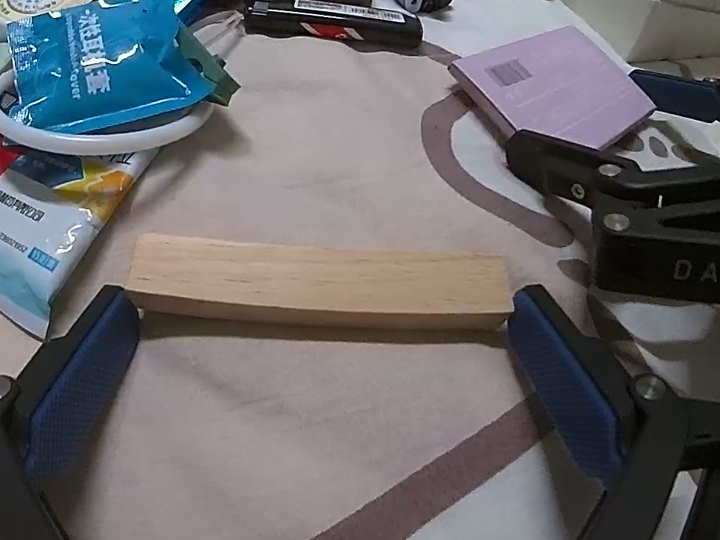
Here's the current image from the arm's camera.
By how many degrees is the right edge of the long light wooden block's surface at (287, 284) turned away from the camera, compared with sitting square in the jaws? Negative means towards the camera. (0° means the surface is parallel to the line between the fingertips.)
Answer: 1
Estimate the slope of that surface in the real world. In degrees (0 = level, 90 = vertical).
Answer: 5 deg.
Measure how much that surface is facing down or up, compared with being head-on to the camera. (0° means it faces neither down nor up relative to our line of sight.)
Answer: 25 deg up.
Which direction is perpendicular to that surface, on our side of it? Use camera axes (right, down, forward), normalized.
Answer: x=0.11, y=-0.45, z=-0.89
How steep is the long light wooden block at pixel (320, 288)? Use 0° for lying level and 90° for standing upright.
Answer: 2 deg.
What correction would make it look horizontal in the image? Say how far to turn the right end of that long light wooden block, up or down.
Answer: Turn it 4 deg up.
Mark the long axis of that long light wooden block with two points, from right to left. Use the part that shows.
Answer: (512, 294) and (128, 267)
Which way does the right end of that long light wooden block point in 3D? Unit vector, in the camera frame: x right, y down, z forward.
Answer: x=0.99, y=0.06, z=0.10
